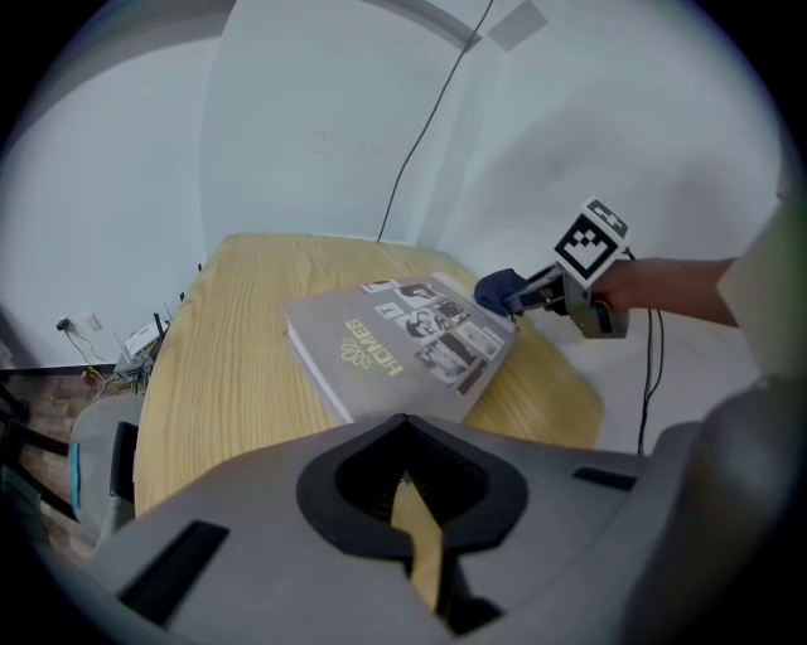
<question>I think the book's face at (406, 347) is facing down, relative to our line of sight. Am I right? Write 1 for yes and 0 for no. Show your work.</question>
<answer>Normal (right, down, forward): x=0.32, y=-0.73, z=-0.60
Result: 0</answer>
